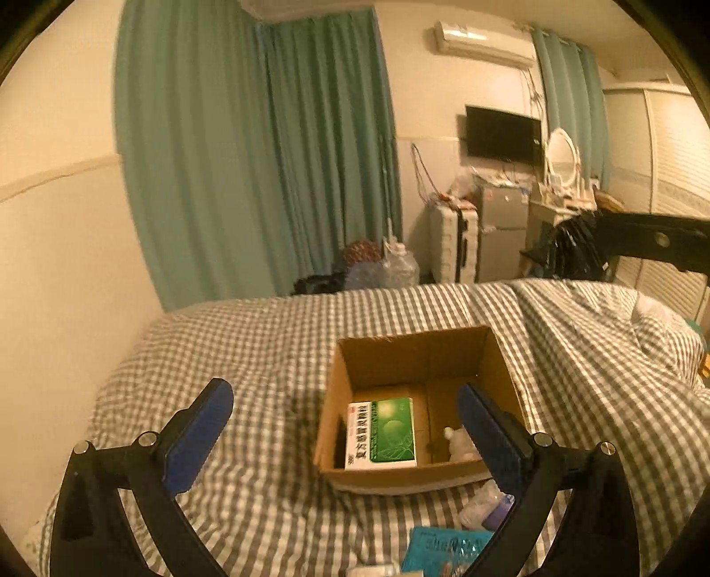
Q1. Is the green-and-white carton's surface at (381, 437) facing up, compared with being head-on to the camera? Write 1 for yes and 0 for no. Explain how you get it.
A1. Normal (right, down, forward): (-0.16, -0.82, -0.55)
Result: 1

